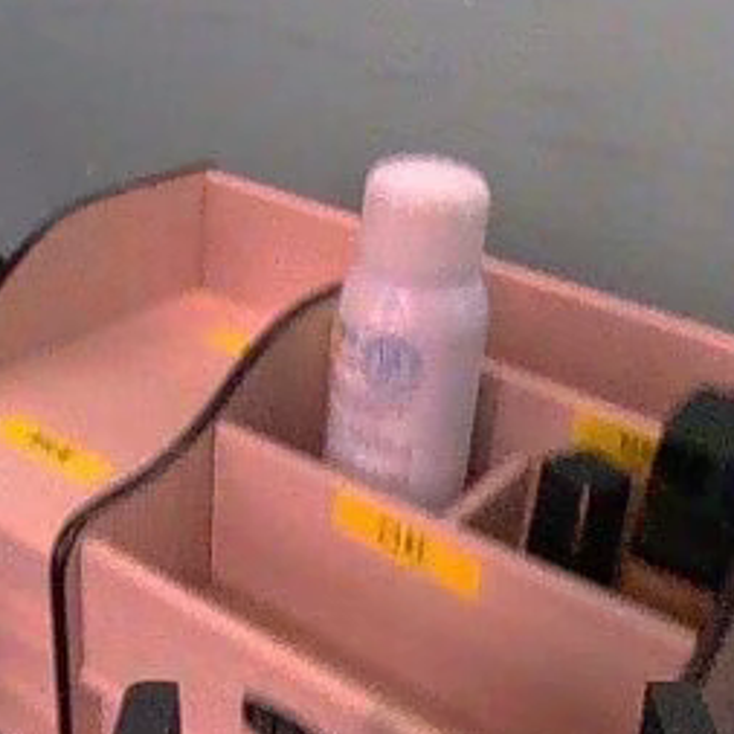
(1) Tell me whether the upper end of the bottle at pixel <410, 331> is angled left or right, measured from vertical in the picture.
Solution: right
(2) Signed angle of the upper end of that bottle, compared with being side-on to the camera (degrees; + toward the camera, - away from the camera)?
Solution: 21
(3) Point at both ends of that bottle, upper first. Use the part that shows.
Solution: <435, 157> and <386, 503>
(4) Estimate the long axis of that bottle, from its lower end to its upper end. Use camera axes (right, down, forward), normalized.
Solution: x=0.12, y=-0.92, z=-0.38
